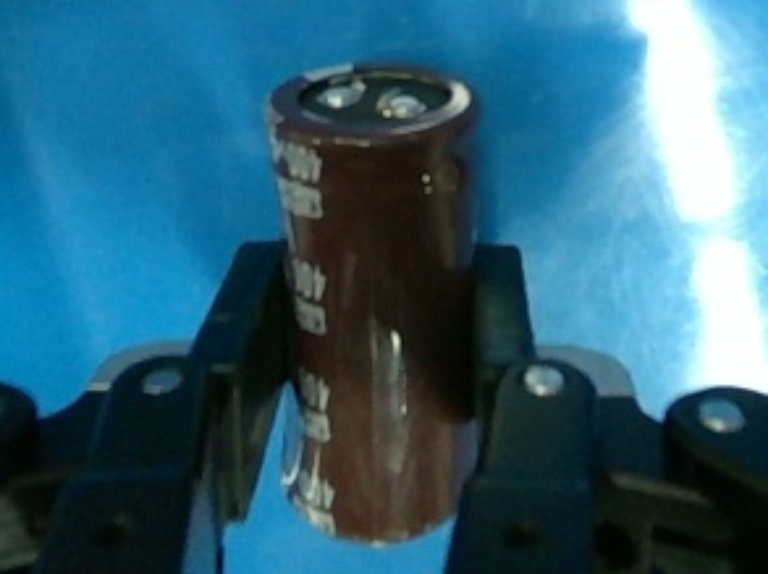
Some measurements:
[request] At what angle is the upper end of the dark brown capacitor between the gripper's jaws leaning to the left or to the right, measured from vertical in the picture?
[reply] 2 degrees left.
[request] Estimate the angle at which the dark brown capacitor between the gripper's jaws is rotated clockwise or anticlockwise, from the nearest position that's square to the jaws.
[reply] 0 degrees.
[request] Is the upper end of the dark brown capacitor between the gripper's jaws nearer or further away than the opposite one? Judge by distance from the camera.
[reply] Nearer.
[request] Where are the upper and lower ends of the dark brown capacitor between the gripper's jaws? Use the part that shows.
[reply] column 370, row 65 and column 386, row 542
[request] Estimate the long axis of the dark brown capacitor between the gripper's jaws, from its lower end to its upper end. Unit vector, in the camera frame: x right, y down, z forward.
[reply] [-0.04, -0.88, -0.47]
